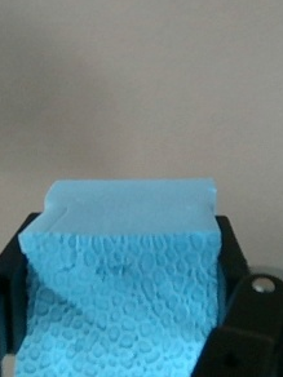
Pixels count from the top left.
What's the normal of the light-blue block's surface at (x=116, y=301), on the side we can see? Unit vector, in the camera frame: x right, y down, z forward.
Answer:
[-0.04, 0.17, -0.98]
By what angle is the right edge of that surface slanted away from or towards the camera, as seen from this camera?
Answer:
towards by 5 degrees
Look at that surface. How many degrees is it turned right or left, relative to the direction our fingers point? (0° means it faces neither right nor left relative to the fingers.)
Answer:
0 degrees
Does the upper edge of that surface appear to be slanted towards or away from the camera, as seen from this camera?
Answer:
towards
